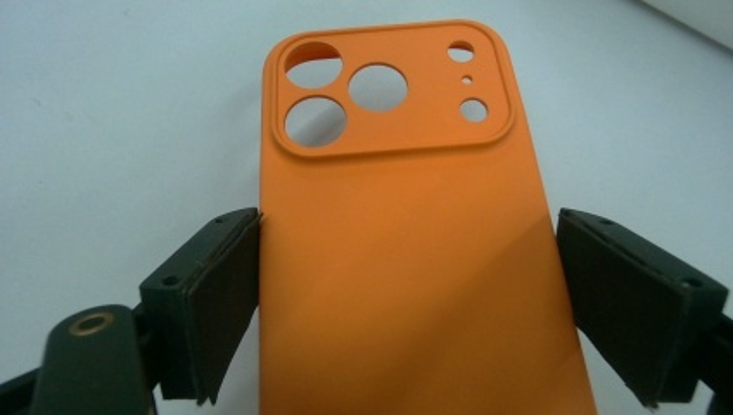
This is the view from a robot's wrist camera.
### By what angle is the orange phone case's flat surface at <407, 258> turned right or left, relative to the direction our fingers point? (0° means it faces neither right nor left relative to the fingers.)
0 deg

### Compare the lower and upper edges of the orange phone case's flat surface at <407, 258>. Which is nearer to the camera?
The lower edge

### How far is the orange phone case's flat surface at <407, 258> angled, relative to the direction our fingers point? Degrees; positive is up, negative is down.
34

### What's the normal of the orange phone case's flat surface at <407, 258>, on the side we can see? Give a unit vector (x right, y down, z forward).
(-0.01, -0.29, -0.96)

